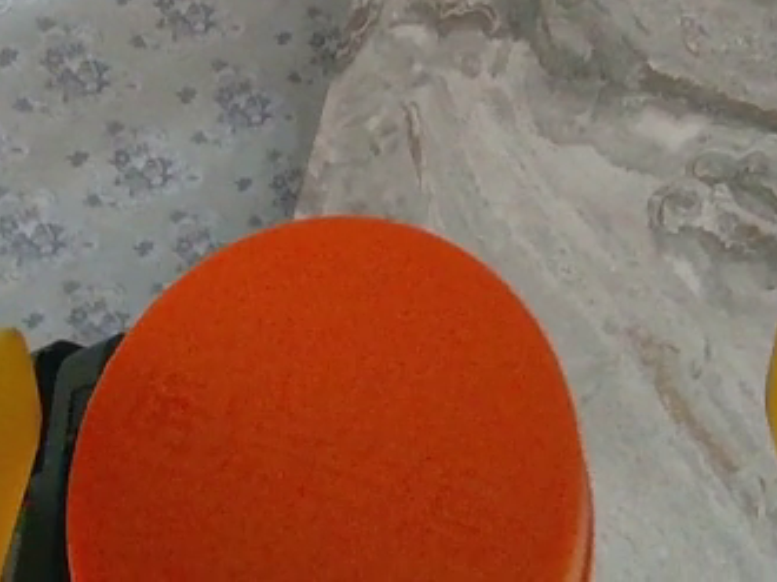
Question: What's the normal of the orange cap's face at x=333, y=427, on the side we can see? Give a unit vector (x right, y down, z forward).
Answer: [-0.08, -0.34, -0.94]

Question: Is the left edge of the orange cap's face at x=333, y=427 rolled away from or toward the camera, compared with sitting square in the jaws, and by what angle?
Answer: Away by 3°.

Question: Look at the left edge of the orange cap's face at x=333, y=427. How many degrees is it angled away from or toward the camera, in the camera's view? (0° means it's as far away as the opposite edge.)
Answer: Away by 8°.

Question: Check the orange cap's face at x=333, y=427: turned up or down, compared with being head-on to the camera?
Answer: Up.

